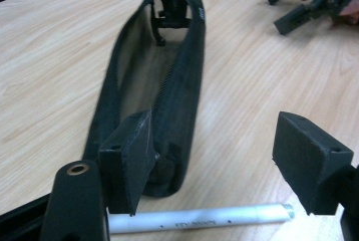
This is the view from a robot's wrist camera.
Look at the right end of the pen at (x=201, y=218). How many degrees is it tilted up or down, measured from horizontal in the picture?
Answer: 4° up
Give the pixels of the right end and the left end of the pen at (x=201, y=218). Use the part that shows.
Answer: (x=294, y=211) and (x=108, y=225)
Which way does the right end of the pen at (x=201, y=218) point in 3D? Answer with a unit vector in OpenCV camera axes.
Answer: (1.00, -0.06, -0.04)
